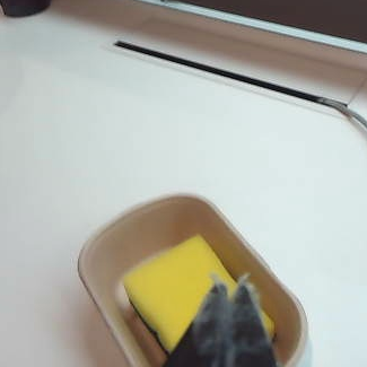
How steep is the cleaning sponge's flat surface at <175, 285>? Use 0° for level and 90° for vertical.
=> 1 degree
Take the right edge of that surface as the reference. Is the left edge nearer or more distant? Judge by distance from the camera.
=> More distant
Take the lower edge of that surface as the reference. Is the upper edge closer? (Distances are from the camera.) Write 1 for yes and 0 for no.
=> 0
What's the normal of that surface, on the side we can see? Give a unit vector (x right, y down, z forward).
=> x=-0.14, y=-0.72, z=-0.68
